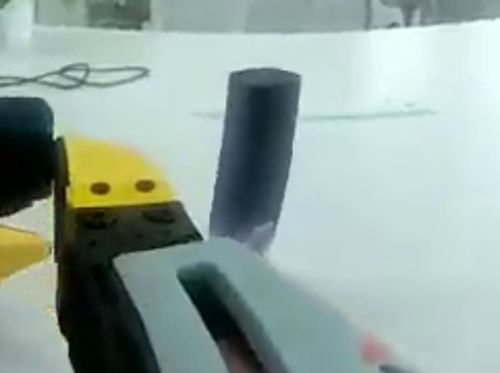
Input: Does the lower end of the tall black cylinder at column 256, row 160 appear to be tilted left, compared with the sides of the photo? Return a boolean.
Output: true
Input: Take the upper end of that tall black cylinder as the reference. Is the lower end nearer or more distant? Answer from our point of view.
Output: more distant
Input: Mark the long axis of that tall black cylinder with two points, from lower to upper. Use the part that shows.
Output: column 237, row 250 and column 268, row 69
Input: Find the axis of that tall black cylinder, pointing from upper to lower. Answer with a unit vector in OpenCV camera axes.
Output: (-0.11, 0.88, 0.46)
